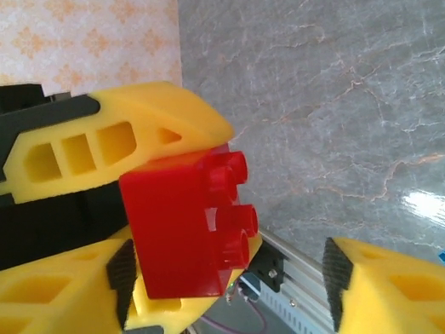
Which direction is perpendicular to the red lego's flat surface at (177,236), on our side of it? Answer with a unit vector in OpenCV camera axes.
(-0.27, 0.30, -0.92)

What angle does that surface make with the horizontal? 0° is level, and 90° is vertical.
43 deg.

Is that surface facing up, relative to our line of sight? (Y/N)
N

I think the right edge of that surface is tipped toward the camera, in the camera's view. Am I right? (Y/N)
Y

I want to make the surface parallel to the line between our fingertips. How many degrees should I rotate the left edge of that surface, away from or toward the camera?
Turn it toward the camera by 14 deg.

